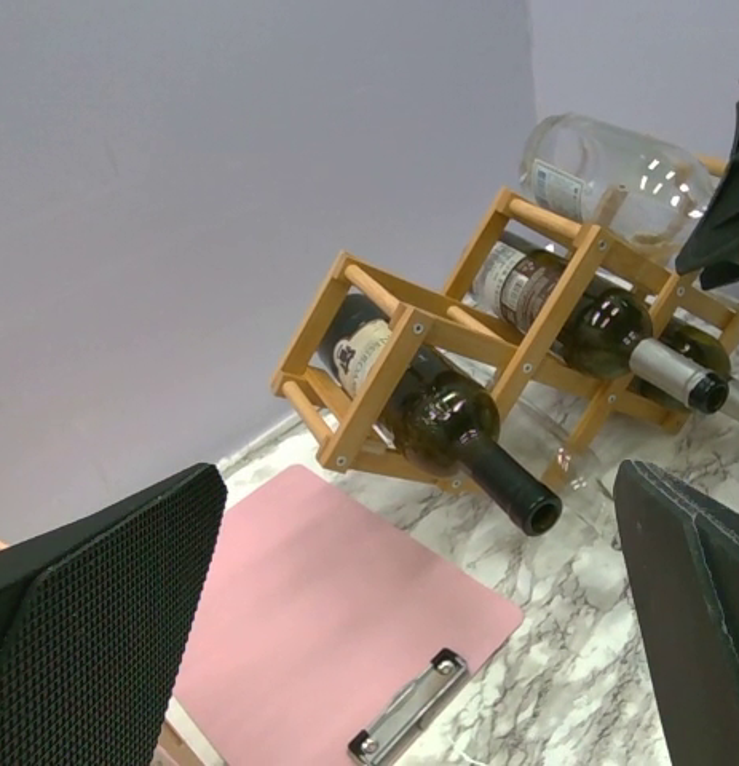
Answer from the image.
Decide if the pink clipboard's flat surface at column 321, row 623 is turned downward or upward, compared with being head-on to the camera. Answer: up
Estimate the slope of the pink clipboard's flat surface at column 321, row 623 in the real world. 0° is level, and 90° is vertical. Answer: 0 deg
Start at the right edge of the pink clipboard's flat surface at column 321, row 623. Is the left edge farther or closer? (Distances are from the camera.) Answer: farther
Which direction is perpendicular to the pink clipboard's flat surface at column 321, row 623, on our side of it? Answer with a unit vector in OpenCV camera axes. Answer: (-0.25, -0.80, -0.55)
